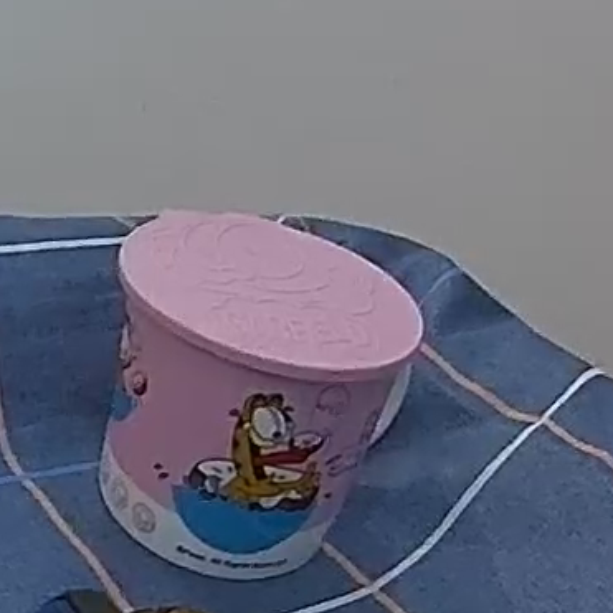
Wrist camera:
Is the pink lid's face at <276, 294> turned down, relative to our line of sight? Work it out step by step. Normal (right, down, forward): x=0.26, y=-0.88, z=-0.40
Result: No
